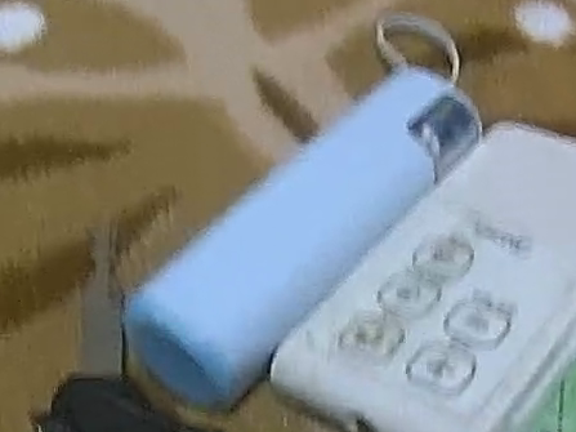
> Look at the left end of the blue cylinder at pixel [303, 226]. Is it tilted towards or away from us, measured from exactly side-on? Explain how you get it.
Ends: left [149, 376]; right [458, 85]
Axis, right to left (right, down, forward): (-0.59, 0.58, -0.56)
Result: towards us
